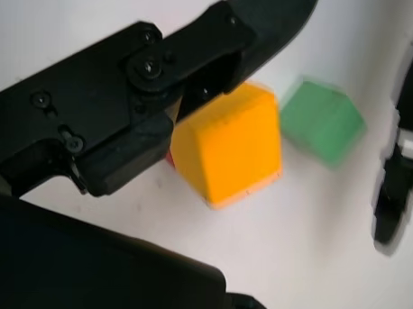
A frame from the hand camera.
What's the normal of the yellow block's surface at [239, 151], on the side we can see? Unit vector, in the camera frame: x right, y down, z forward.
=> (0.46, 0.40, -0.79)
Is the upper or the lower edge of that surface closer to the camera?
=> The upper edge.
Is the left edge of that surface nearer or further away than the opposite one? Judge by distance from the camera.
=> Nearer.
